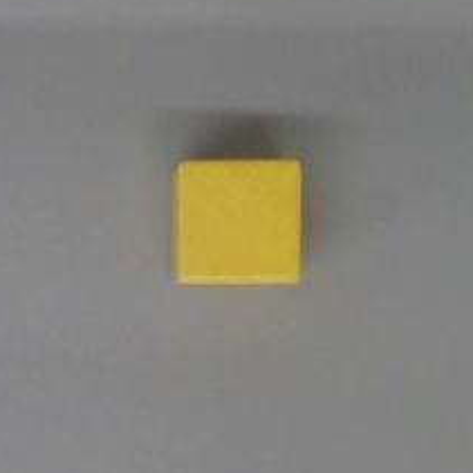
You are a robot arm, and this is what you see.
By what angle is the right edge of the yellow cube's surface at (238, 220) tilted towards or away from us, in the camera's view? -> 7 degrees away
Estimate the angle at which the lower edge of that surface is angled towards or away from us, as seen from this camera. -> 3 degrees towards
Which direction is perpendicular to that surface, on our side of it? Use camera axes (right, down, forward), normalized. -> [0.12, -0.04, -0.99]
